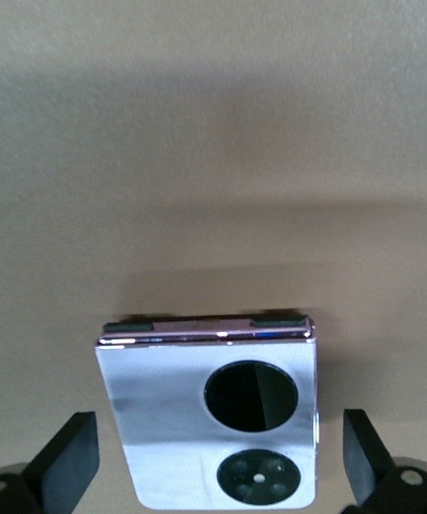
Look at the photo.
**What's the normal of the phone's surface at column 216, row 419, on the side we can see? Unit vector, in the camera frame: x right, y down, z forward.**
(-0.14, 0.41, -0.90)

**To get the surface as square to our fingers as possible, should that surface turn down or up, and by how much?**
Turn it up by 20°

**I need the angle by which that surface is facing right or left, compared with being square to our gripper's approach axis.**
Left by 4°

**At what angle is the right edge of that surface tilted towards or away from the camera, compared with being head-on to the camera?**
Towards by 10°

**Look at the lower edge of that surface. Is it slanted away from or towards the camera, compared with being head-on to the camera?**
Away

